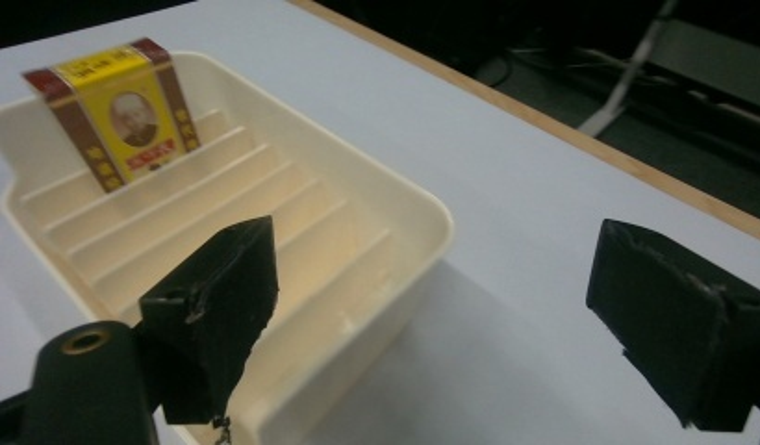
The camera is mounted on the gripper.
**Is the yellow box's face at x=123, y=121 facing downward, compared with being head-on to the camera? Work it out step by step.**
Normal (right, down, forward): [0.75, 0.54, -0.39]
Result: Yes.

